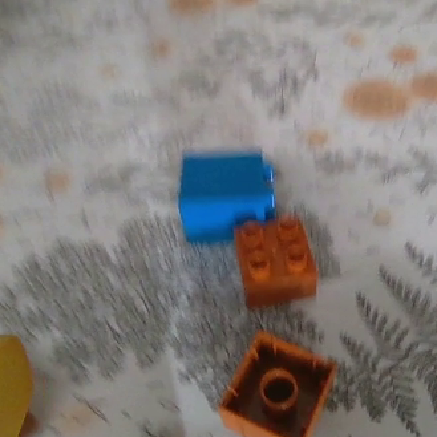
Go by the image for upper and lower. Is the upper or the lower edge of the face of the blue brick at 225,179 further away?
upper
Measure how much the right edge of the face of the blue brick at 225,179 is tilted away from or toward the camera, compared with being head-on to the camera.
7° toward
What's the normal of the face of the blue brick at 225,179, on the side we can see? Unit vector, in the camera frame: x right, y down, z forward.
x=-0.10, y=-0.62, z=-0.78
